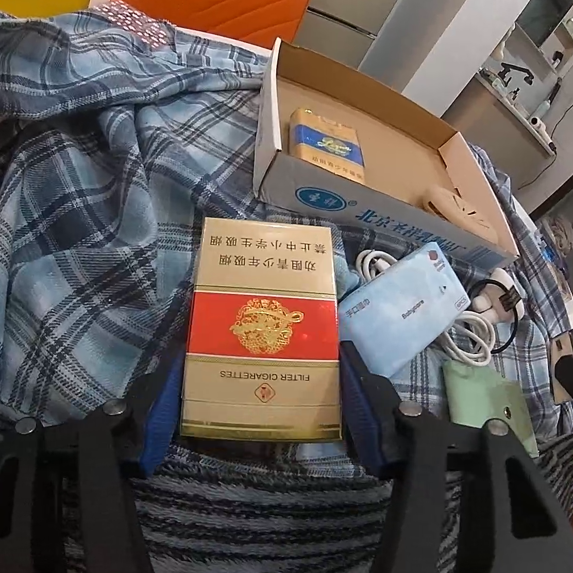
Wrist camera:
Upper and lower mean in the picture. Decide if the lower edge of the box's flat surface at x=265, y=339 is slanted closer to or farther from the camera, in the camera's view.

closer

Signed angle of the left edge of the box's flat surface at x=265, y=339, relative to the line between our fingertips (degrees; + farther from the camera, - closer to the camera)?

-5

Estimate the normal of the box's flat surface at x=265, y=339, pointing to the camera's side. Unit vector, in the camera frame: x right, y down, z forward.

(0.18, -0.39, -0.90)

